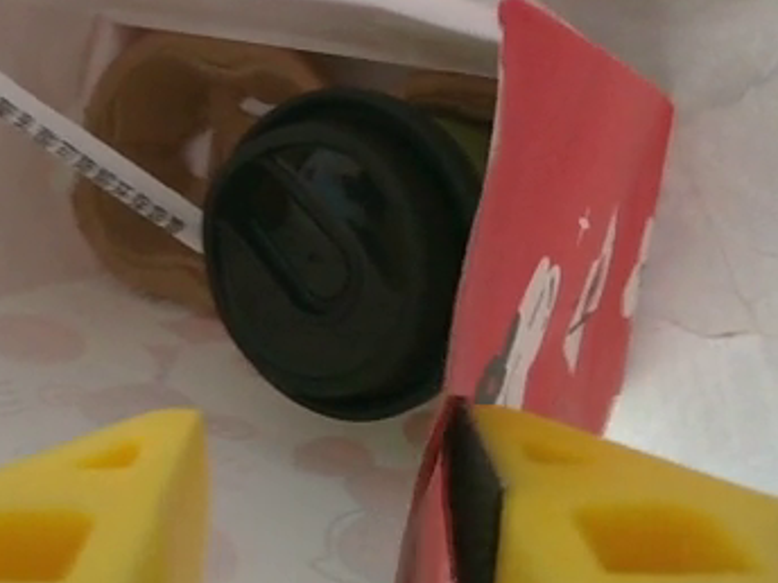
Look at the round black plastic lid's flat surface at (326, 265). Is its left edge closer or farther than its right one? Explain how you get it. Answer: Normal (right, down, forward): [-0.40, 0.23, -0.89]
Result: Farther
